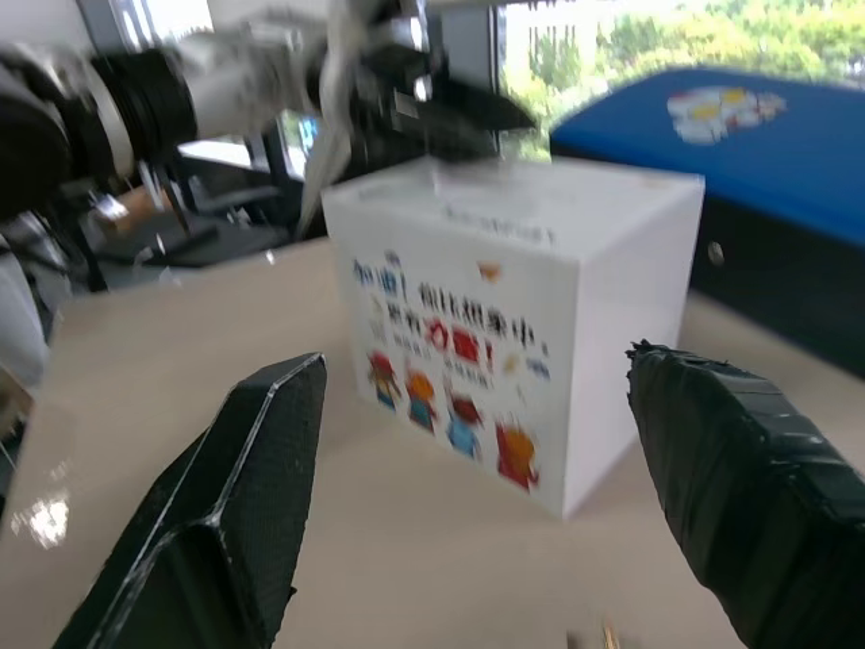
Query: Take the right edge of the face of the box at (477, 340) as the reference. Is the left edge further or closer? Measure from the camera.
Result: further
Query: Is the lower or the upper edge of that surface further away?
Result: the lower edge
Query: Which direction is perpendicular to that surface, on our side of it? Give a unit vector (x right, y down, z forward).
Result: x=-0.69, y=0.37, z=-0.62
